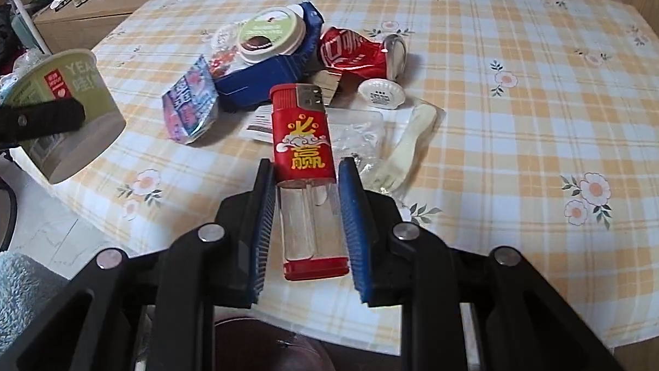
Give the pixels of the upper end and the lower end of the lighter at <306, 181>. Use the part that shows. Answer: <295, 83> and <318, 279>
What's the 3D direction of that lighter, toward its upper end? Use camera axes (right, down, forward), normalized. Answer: (-0.14, -0.92, 0.37)
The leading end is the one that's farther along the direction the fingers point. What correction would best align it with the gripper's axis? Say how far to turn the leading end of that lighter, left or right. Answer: turn it right by 7°
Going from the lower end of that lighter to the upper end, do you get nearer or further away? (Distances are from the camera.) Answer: further away
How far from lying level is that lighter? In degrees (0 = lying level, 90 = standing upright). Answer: 12°
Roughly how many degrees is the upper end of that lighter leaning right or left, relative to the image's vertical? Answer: left by 7°
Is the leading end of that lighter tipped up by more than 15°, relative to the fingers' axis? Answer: yes
